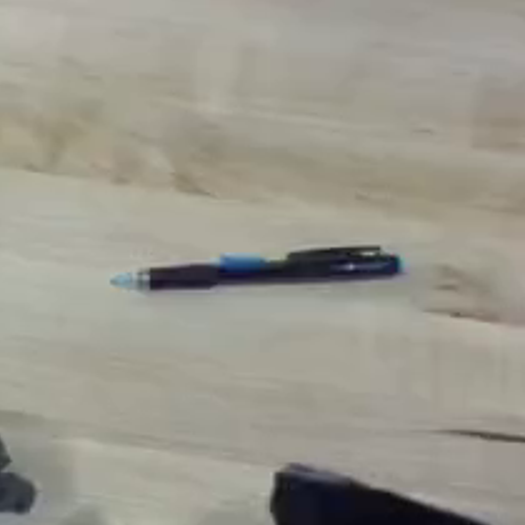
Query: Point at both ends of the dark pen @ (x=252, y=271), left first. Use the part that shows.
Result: (x=113, y=282) and (x=401, y=259)
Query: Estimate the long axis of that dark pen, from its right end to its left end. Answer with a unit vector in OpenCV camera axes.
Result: x=-0.99, y=0.06, z=-0.16
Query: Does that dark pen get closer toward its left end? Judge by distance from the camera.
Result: yes
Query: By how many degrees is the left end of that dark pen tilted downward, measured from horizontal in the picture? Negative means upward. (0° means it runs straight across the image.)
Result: 5
